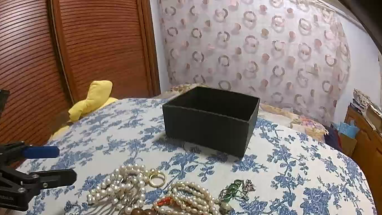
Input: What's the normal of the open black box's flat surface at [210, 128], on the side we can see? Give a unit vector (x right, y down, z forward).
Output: (-0.44, 0.35, -0.83)
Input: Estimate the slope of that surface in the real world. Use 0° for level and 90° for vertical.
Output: 89°
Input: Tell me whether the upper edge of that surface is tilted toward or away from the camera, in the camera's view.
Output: toward
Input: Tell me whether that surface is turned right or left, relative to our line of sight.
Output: left
